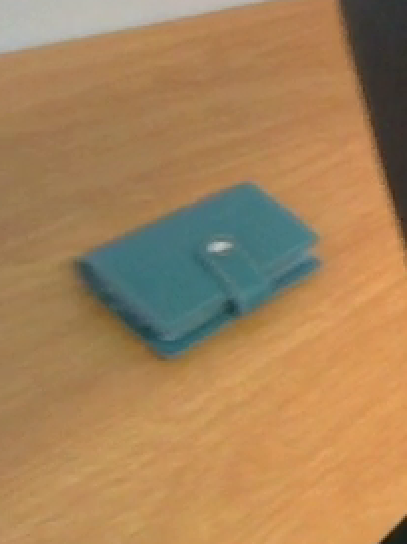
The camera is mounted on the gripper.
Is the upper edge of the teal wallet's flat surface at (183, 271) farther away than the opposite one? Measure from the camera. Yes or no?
yes

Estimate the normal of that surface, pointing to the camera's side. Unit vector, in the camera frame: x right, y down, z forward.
x=0.02, y=-0.66, z=-0.75

